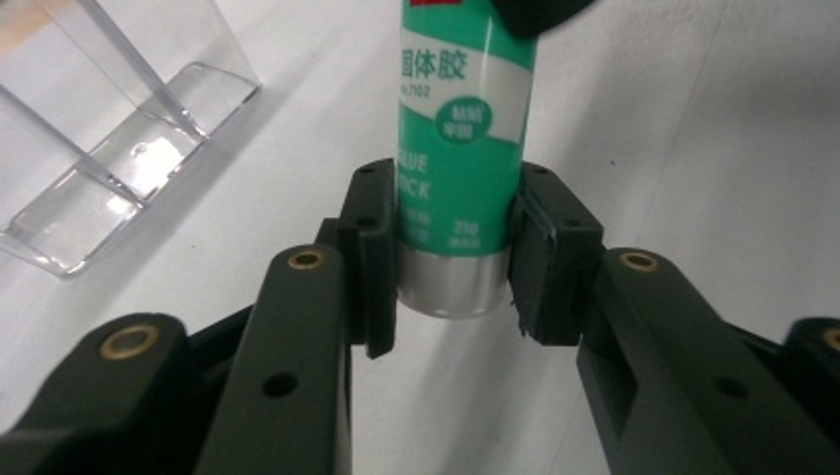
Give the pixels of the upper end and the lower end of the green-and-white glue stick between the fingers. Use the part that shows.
<484, 0> and <438, 316>
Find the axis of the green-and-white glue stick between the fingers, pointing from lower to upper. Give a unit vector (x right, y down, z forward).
(0.11, -0.92, -0.37)
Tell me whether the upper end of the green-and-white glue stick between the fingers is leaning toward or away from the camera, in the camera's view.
Toward
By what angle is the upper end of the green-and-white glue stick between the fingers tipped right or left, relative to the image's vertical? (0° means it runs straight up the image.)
Right by 8 deg
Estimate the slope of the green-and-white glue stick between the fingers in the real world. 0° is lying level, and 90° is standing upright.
49 deg
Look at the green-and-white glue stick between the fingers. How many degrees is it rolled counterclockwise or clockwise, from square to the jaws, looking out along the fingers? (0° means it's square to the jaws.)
Clockwise by 6 deg
